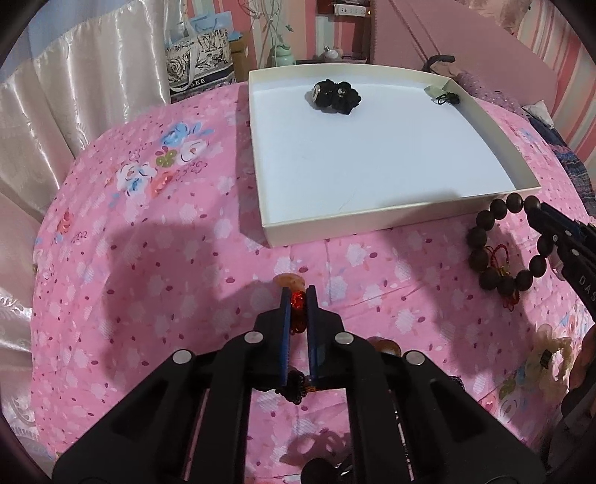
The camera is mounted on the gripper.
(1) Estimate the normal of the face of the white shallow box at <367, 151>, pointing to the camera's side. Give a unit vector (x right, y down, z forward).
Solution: x=-0.02, y=-0.41, z=-0.91
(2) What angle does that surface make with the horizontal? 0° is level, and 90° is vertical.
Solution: 1°
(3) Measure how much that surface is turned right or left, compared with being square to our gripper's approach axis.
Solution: 3° left
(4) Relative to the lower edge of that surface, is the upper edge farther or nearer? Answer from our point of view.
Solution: farther
